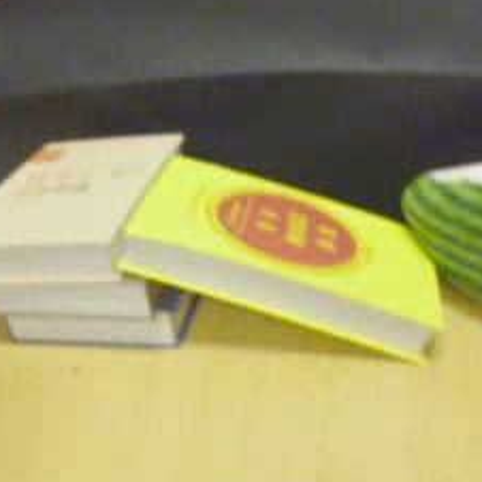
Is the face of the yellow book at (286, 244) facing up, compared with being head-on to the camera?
yes

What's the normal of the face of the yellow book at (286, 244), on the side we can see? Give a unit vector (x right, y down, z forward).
x=0.26, y=-0.82, z=-0.51

